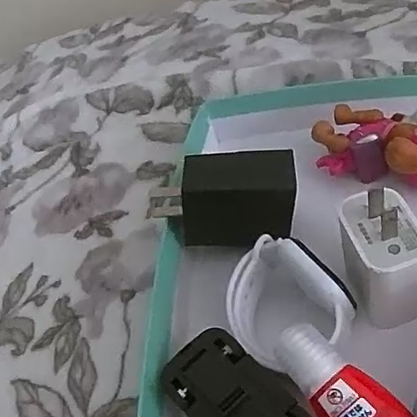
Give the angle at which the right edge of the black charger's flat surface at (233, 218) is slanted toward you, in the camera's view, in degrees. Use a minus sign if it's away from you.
5
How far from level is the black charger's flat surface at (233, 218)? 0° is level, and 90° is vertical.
85°
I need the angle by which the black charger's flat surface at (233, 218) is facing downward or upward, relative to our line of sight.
43° downward
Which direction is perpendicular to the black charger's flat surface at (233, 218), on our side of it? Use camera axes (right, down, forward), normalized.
[-0.10, 0.66, -0.74]
